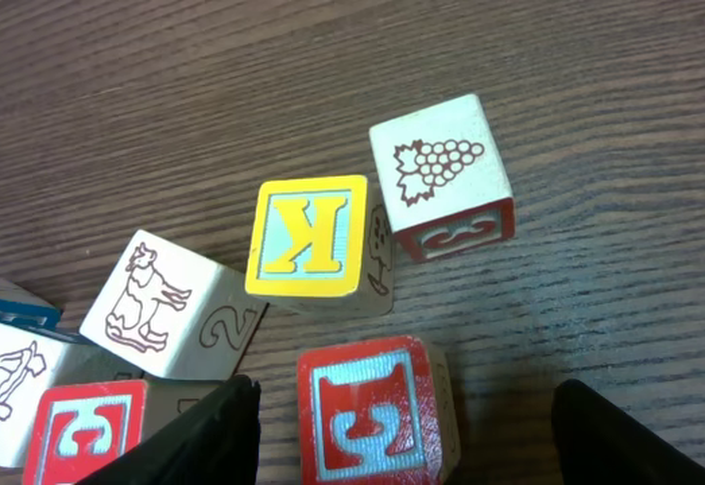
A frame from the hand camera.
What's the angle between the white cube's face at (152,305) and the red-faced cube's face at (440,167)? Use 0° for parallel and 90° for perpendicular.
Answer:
2°
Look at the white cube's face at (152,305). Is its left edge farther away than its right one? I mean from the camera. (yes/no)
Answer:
yes
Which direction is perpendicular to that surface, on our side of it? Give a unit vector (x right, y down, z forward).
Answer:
(-0.30, -0.32, -0.90)
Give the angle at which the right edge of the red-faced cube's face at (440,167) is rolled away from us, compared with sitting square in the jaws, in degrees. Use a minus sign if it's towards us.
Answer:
-10
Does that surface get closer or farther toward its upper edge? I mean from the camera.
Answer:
farther
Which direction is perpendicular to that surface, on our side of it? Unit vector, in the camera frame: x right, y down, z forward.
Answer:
(-0.32, -0.30, -0.90)
